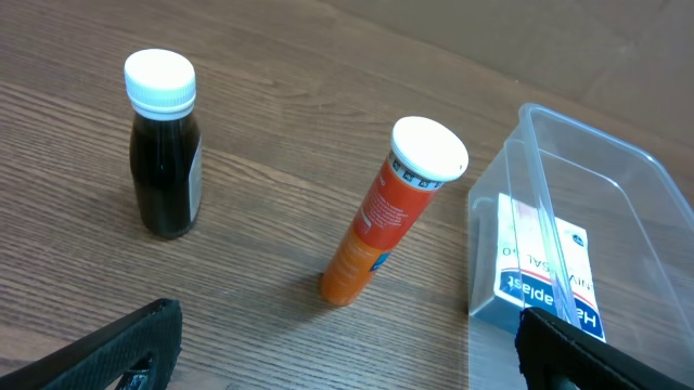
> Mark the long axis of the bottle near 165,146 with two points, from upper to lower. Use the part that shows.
158,49 and 172,238
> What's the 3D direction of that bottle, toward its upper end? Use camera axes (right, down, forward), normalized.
(0.26, -0.74, -0.63)
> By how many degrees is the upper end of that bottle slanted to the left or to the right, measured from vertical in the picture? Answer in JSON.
{"direction": "left", "degrees": 4}
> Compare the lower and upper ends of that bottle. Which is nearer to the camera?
upper
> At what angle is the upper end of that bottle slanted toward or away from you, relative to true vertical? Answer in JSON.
{"direction": "away", "degrees": 9}
